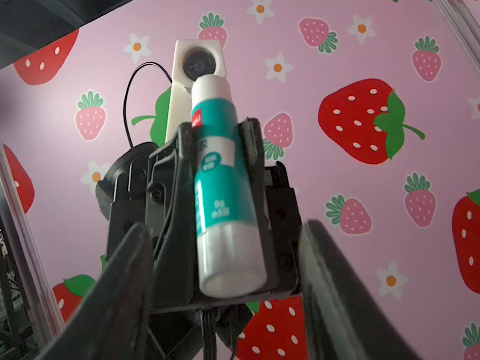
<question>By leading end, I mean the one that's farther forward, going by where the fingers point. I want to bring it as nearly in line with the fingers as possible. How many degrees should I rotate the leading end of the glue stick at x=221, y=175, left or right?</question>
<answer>turn it 6° right</answer>
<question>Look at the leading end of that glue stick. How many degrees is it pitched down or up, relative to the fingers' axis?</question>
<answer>11° up</answer>
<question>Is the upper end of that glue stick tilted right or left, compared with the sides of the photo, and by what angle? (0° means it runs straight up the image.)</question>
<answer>6° left</answer>
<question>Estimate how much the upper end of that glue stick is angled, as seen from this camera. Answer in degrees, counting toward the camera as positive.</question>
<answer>-36</answer>
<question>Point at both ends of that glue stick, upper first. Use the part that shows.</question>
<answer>x=211, y=74 and x=234, y=297</answer>
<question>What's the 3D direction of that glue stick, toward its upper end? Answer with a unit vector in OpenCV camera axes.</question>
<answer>[-0.13, -0.83, 0.54]</answer>
